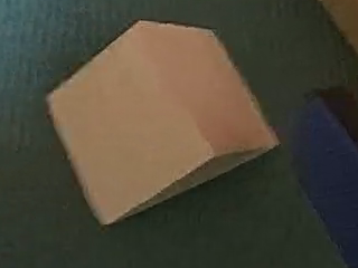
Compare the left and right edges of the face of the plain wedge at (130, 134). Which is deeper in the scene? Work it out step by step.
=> Normal (right, down, forward): [-0.53, 0.02, -0.85]
Result: The left edge.
